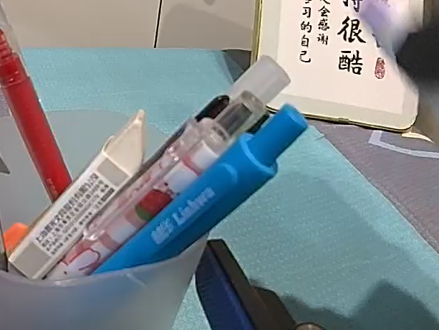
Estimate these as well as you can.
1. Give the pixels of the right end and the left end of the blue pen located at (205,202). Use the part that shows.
(302,116) and (103,281)
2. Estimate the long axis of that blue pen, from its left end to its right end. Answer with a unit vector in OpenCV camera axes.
x=0.74, y=-0.63, z=-0.23
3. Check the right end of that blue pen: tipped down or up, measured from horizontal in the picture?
up
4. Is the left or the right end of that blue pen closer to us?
the right end
